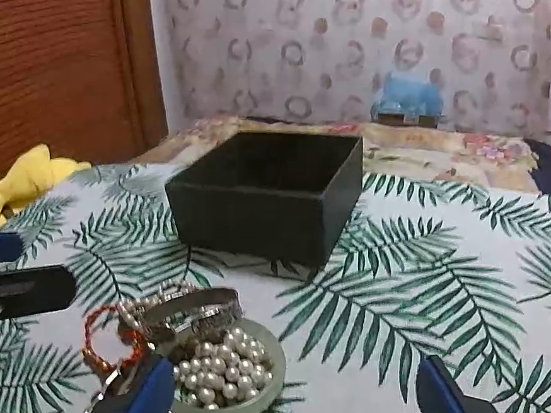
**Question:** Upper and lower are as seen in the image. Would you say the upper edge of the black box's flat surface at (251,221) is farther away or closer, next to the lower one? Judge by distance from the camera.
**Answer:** Closer

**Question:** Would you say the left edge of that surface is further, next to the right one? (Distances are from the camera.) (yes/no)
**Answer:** Yes

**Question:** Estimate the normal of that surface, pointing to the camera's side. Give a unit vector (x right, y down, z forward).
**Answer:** (-0.35, 0.49, -0.80)

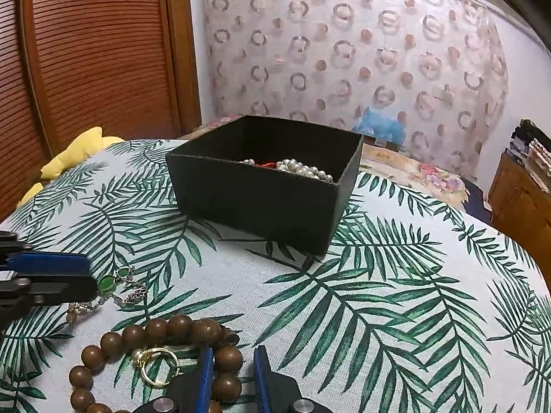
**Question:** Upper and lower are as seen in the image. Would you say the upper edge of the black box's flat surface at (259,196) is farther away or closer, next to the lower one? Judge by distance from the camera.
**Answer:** Closer

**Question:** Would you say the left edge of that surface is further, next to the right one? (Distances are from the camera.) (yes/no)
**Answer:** Yes

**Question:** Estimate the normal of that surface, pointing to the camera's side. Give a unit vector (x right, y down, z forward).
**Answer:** (-0.40, 0.50, -0.77)

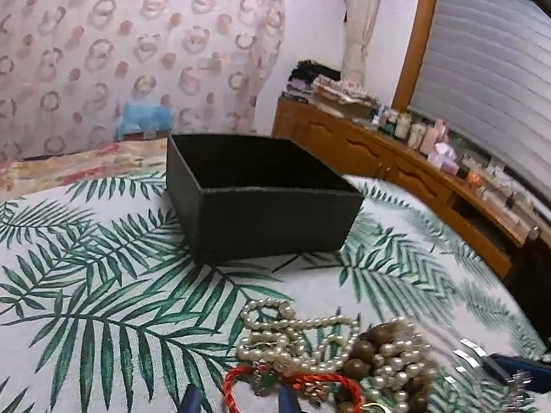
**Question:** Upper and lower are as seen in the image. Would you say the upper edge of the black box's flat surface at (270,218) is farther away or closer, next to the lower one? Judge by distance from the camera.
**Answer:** Closer

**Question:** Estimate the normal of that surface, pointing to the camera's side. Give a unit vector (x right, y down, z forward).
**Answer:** (0.42, 0.53, -0.74)

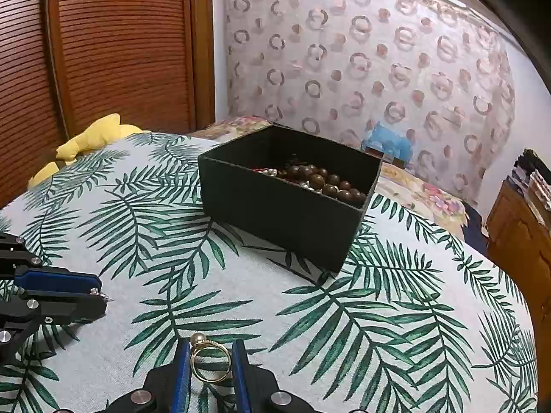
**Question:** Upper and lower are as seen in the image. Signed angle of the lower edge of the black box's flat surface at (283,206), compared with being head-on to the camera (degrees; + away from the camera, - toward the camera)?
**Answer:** 30

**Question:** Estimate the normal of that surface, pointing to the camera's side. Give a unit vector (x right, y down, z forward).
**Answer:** (-0.46, 0.45, -0.77)

